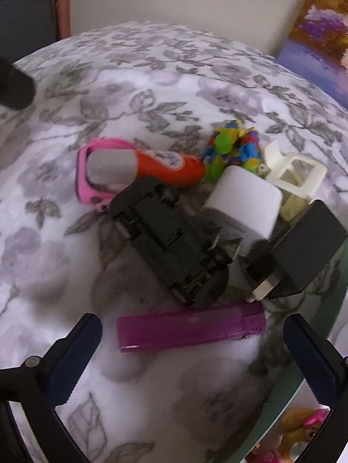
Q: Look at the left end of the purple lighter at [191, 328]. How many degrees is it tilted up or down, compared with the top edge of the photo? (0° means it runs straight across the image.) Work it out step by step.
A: Ends: left [117, 335]; right [264, 315]
Result: down by 8 degrees
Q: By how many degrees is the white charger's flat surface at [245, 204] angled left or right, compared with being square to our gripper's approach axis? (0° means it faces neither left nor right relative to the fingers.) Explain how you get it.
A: Normal (right, down, forward): x=0.09, y=-0.48, z=-0.87
Fingers: x=0.07, y=-0.17, z=0.98
Result: right by 11 degrees
